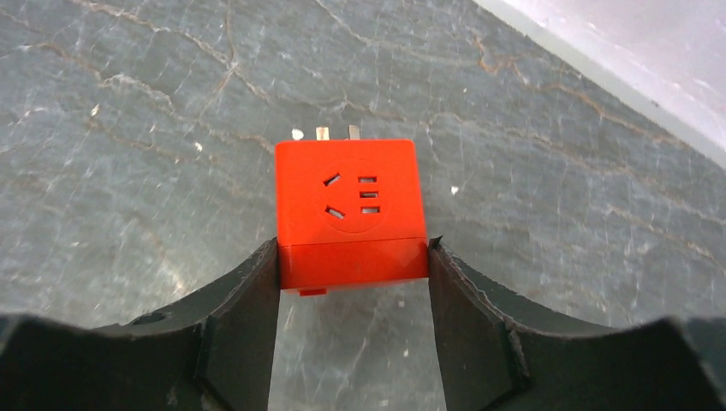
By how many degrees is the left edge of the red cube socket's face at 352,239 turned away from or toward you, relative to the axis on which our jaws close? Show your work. Normal (right, down, forward): x=0.13, y=-0.26, z=-0.96
Line between the fingertips: x=1.00, y=0.00, z=0.00
Result: 7° toward
